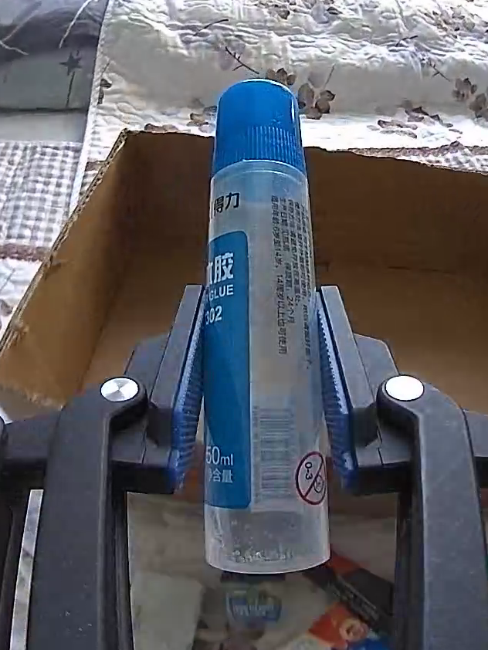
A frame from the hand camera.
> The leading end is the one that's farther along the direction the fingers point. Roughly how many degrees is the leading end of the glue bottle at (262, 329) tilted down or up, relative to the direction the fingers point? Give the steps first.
Ends: upper (251, 80); lower (273, 573)
Axis, lower to upper (right, down, forward): [-0.03, -0.98, 0.19]
Fingers: [0.02, -0.55, 0.84]
Result: up by 46°
